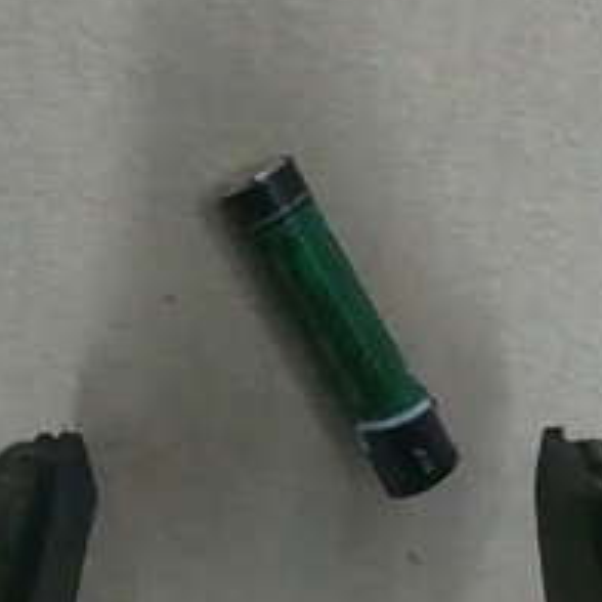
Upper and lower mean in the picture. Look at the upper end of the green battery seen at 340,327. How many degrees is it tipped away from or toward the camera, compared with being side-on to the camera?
17 deg toward.
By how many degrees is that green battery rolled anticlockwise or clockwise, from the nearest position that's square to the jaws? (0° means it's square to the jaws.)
32 deg anticlockwise.
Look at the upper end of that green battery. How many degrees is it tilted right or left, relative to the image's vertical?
28 deg left.
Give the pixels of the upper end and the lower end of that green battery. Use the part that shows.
256,169 and 427,488
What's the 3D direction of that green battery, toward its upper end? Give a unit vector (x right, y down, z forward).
[-0.46, -0.85, -0.25]
